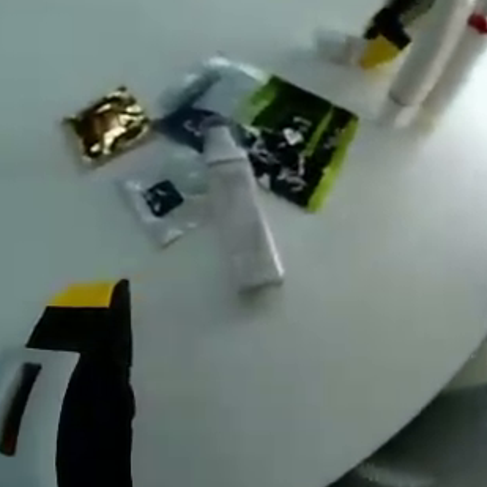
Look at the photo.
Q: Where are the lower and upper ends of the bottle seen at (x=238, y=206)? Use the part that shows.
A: (x=261, y=288) and (x=219, y=124)
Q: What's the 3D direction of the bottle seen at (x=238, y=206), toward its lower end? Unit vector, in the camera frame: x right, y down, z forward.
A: [0.23, 0.92, -0.33]
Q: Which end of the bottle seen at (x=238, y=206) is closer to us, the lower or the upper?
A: The lower end
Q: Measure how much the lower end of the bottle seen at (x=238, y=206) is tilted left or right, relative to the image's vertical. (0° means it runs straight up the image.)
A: 14° right
